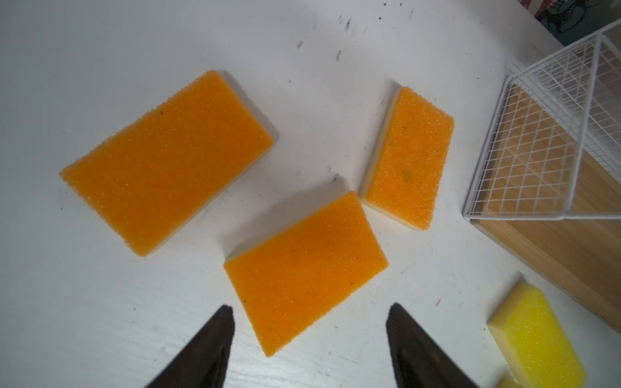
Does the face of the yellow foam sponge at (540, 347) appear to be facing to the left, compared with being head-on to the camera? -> Nope.
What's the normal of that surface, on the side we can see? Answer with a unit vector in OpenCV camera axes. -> (0.27, -0.09, -0.96)
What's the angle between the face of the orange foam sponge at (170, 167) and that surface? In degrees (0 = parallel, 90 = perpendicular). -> 5°.
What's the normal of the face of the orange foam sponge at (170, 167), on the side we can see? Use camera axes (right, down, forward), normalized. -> (0.34, -0.06, -0.94)
